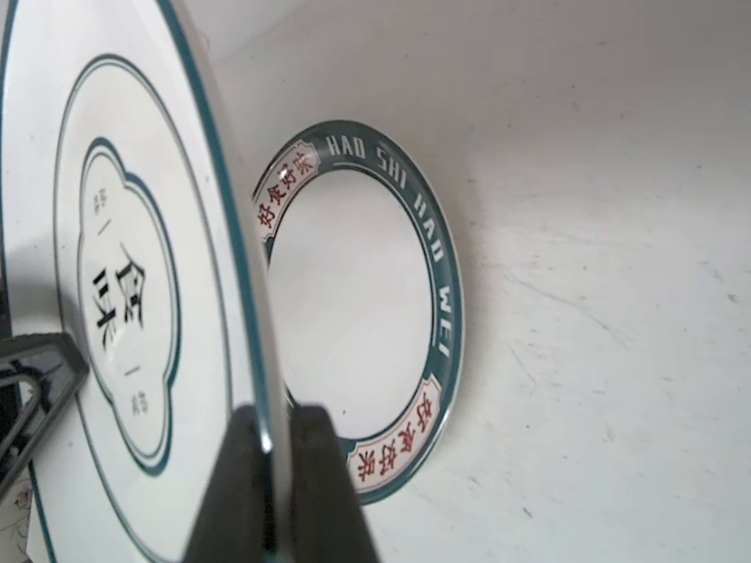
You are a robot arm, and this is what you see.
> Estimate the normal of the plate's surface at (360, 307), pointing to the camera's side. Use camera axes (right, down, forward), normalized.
(-0.69, -0.02, -0.72)
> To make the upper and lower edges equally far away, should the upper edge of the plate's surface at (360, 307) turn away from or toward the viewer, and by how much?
0 deg
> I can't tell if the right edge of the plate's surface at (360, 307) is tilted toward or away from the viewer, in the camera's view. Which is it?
toward the viewer
